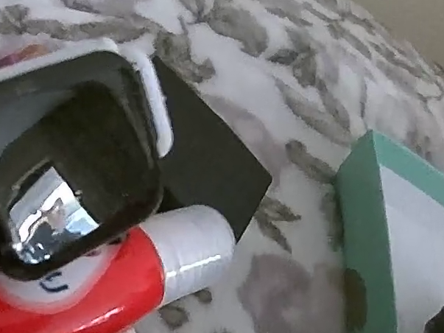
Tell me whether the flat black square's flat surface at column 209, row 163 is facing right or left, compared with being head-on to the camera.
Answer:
Right
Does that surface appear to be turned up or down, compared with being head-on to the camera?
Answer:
Up
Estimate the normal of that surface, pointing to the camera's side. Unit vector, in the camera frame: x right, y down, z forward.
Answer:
[0.64, -0.47, -0.61]
